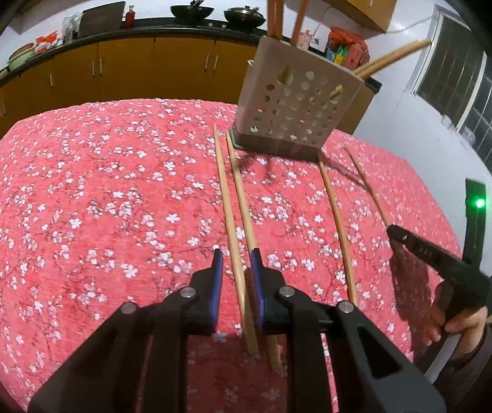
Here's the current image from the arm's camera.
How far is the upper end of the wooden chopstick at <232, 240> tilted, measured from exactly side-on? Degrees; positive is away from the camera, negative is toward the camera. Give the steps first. Ends: upper <214, 124>; lower <253, 354>
Axis, lower to upper (right, down, forward): x=-0.18, y=-0.80, z=0.57
Result: 38
